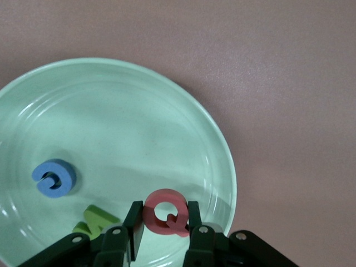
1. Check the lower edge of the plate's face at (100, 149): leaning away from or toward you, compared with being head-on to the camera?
Away.
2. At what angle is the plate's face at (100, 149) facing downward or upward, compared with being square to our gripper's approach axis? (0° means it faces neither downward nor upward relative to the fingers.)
Down by 7 degrees.
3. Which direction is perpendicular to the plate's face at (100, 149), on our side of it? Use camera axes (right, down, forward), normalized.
(0.01, 0.23, -0.97)
